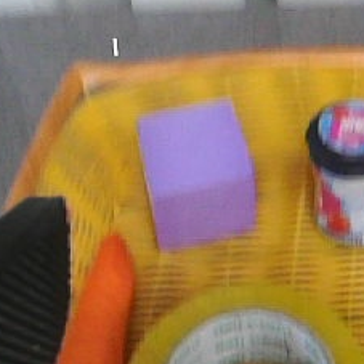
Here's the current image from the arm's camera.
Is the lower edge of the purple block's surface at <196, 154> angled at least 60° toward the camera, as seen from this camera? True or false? false
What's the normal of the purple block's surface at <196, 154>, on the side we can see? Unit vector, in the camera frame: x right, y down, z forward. (-0.10, -0.63, -0.77)
